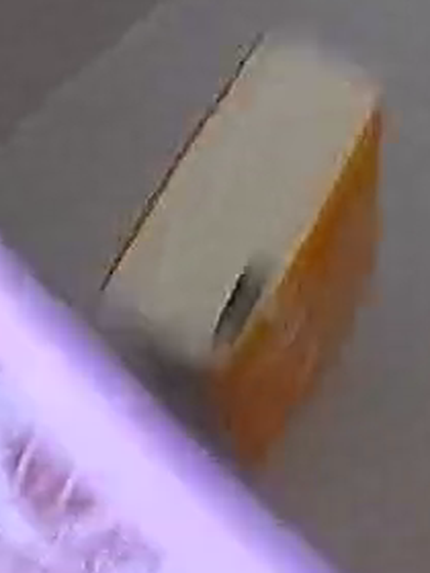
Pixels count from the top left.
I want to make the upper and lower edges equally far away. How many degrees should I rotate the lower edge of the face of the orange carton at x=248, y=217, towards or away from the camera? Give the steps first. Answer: Normal (right, down, forward): [-0.01, -0.34, -0.94]
Result: Turn it 23 degrees away from the camera
